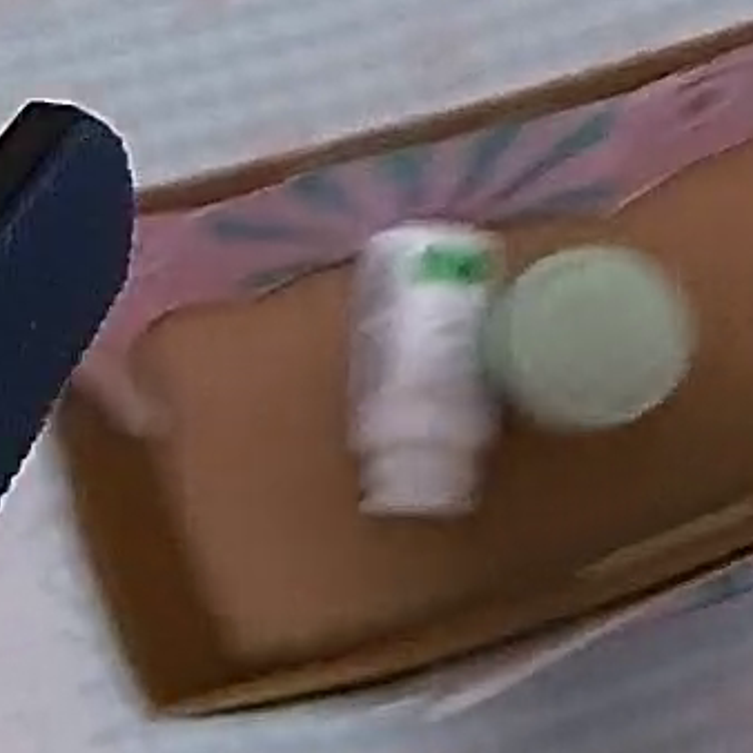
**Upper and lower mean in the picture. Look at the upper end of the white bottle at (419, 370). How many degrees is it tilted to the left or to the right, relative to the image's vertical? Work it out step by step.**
Ends: upper (422, 222); lower (419, 518)
Result: to the right by 1 degree

